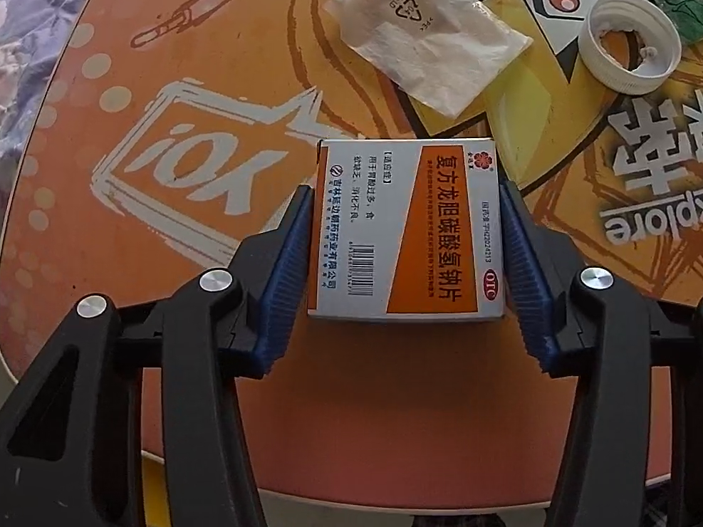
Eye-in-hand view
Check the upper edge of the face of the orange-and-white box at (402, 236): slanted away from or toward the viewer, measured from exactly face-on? Away
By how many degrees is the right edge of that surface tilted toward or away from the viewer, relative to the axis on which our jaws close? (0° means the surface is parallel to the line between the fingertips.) 2 degrees toward
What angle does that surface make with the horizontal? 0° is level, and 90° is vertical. 2 degrees
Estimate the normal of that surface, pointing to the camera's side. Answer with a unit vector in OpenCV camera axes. (-0.15, -0.15, -0.98)
